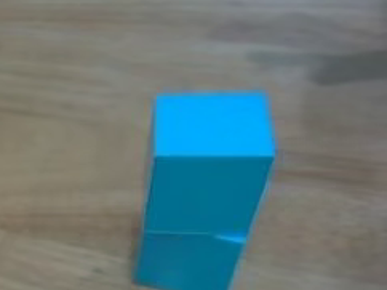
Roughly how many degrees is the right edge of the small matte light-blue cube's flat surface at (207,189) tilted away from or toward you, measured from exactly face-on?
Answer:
away from me by 3 degrees
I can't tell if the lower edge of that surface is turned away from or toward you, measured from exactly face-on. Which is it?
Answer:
away from me
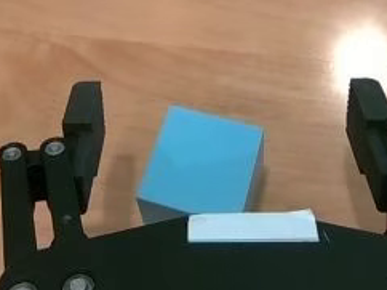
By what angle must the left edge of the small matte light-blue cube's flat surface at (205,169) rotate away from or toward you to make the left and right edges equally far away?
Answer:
turn it toward me by 4 degrees
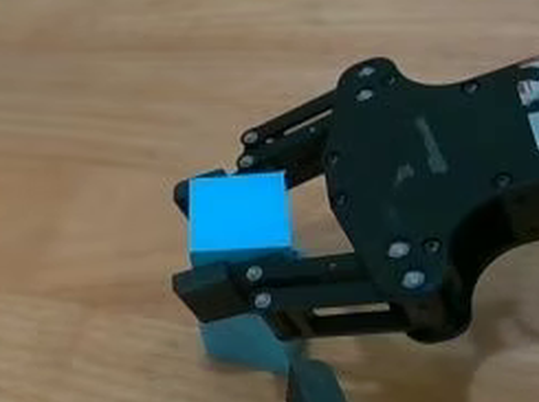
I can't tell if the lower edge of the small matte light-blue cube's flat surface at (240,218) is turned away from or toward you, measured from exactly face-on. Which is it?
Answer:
toward me
